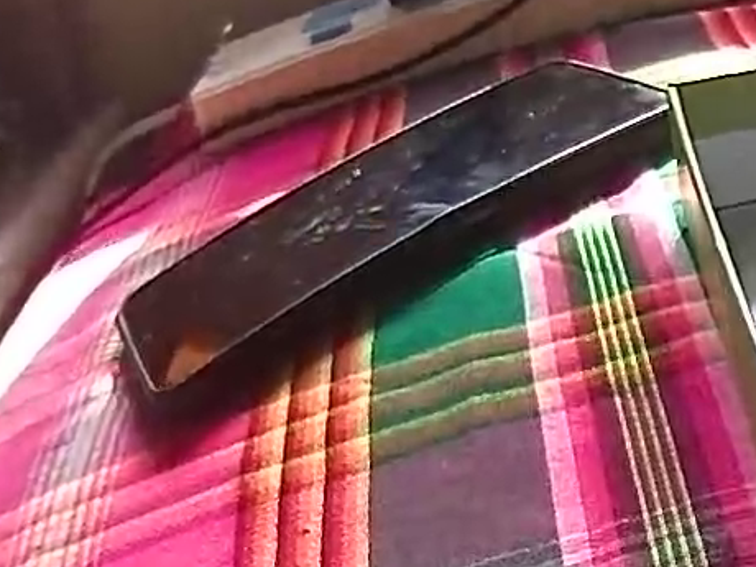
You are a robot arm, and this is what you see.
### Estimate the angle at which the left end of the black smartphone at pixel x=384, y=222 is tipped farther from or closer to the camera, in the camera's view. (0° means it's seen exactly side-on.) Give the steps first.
Ends: left x=120, y=383; right x=666, y=93
Axis, right to left (right, down, forward): [-0.88, 0.45, -0.16]
Result: 12 degrees closer.

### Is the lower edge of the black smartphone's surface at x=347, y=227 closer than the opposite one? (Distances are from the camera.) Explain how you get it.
Normal (right, down, forward): [-0.35, -0.82, -0.46]
Result: Yes.

